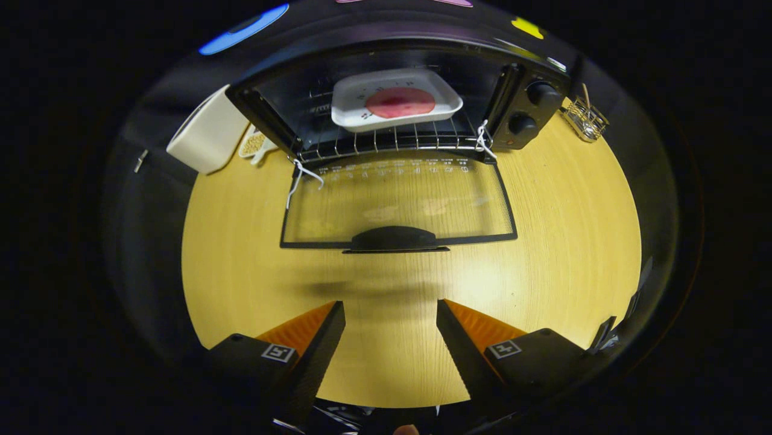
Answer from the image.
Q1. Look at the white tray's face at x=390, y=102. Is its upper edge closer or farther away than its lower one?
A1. farther away

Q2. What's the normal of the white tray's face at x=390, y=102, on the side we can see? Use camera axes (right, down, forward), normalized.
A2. (-0.10, -0.24, -0.96)

